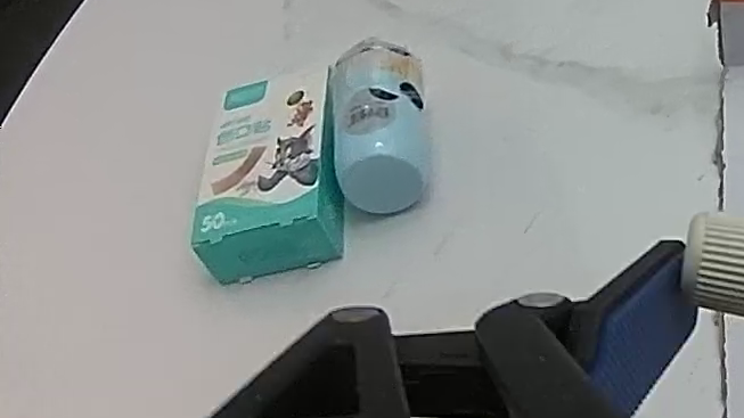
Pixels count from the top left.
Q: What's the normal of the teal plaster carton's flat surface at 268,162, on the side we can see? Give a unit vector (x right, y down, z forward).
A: x=-0.35, y=-0.62, z=-0.70
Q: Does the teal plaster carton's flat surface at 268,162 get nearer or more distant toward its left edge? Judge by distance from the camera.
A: more distant
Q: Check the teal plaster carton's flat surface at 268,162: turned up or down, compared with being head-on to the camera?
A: up
